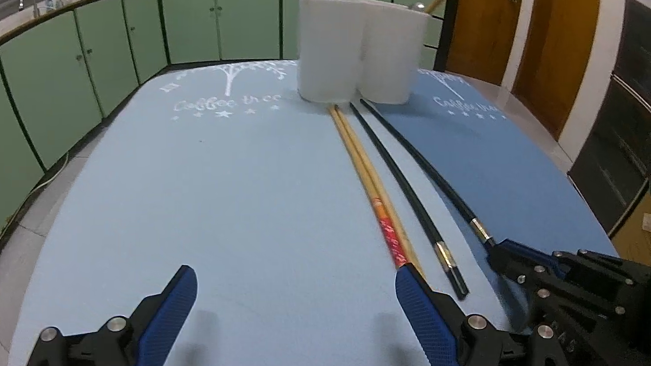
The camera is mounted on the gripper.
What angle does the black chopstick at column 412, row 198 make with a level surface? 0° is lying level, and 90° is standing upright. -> 1°
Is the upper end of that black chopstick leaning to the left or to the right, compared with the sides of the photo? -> to the left
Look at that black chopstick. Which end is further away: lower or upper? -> the upper end
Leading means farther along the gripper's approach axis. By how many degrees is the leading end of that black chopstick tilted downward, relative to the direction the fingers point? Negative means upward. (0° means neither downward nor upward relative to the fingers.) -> -29
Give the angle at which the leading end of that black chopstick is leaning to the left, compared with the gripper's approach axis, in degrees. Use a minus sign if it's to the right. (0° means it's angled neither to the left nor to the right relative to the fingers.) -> 10
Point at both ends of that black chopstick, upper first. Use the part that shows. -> column 350, row 104 and column 464, row 298
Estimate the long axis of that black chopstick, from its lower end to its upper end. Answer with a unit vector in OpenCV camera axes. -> (-0.24, -0.67, 0.71)
